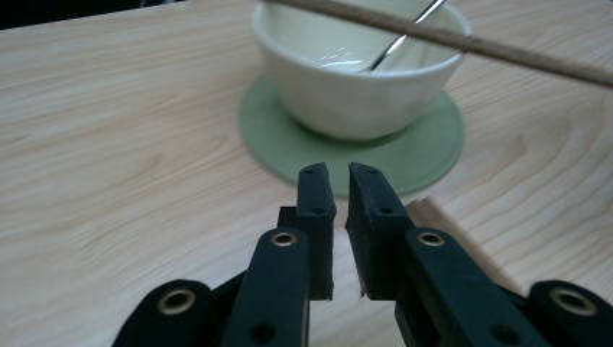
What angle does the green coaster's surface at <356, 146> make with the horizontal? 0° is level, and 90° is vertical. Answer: 0 degrees.
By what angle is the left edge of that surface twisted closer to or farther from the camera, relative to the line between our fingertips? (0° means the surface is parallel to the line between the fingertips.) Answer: 3 degrees closer.
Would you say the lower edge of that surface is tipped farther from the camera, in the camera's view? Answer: No.
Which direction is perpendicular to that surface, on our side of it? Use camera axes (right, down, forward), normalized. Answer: x=0.06, y=-0.67, z=-0.74
